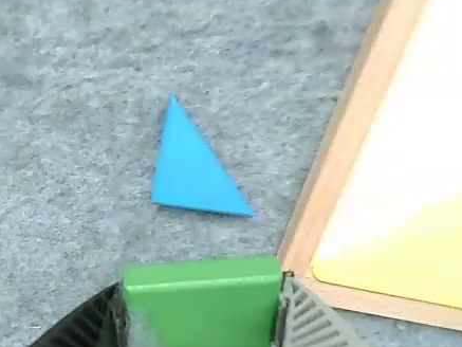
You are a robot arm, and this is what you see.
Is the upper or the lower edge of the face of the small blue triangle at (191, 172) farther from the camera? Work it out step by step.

Normal (right, down, forward): [0.17, 0.29, -0.94]
Result: lower

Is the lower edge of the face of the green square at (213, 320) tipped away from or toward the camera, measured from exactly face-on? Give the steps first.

Normal (right, down, forward): [0.13, 0.52, -0.85]
Result: away

